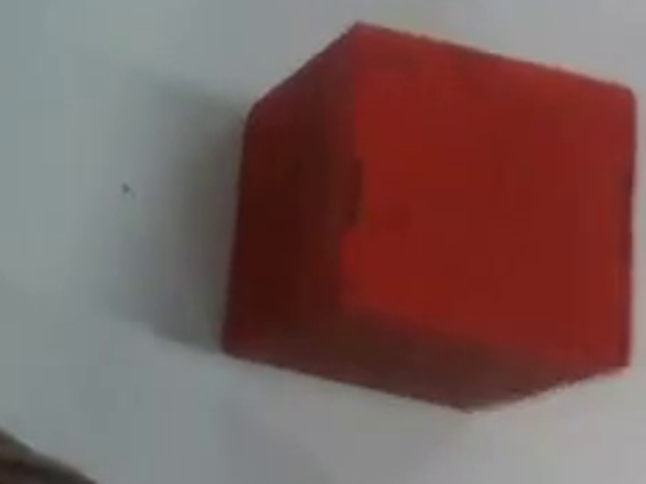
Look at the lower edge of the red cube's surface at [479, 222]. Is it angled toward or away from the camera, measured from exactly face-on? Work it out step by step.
Normal (right, down, forward): [0.39, -0.24, -0.89]
Result: toward the camera
